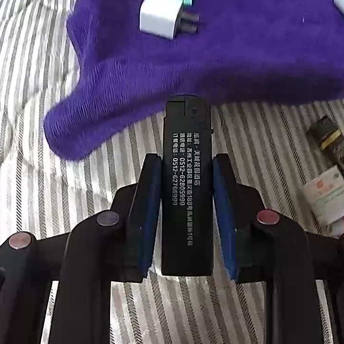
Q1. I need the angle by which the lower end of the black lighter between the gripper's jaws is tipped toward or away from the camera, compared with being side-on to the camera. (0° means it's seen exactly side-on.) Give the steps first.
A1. Ends: lower [186, 276]; upper [188, 95]
Axis, upper to lower (right, down, forward): [-0.03, 0.99, -0.16]
Result: Toward by 7 degrees.

